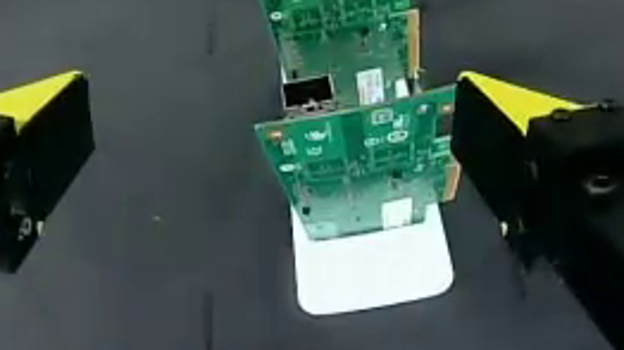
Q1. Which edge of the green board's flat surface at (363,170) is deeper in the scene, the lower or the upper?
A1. Lower

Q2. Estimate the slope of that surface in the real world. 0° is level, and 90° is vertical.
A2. 90 degrees

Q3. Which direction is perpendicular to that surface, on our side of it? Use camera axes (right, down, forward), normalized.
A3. [0.10, 0.89, -0.45]

